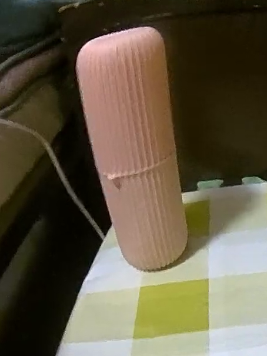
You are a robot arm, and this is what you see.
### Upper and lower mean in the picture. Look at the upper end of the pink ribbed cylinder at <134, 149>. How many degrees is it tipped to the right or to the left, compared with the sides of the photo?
to the left by 8 degrees

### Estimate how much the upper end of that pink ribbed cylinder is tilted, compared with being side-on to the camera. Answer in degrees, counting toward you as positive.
23

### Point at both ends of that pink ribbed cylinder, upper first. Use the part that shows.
<123, 30> and <156, 269>

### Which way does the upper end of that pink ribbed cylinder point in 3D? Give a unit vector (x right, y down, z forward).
[-0.19, -0.89, -0.42]

